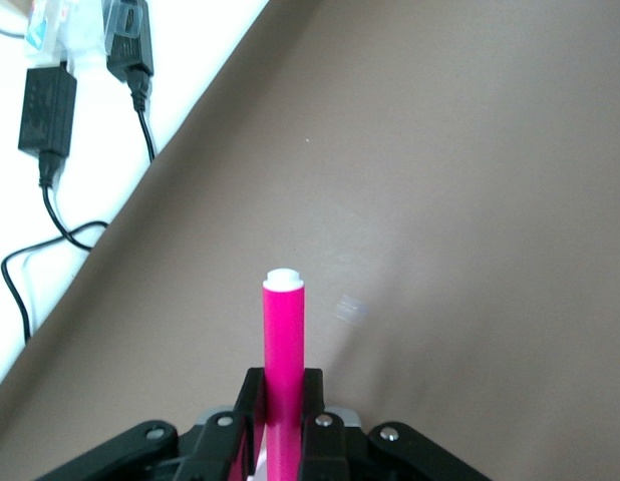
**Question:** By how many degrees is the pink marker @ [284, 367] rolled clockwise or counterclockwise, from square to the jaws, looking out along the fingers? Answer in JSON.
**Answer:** {"direction": "clockwise", "degrees": 2}

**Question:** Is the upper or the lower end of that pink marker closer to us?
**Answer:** Upper

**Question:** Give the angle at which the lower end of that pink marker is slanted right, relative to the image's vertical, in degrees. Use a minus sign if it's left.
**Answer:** 0

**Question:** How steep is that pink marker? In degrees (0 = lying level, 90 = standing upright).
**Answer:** 20°

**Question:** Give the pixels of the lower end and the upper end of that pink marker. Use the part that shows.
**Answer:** [283, 480] and [285, 269]

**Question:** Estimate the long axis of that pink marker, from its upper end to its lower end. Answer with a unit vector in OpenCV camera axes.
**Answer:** x=-0.02, y=0.98, z=0.19

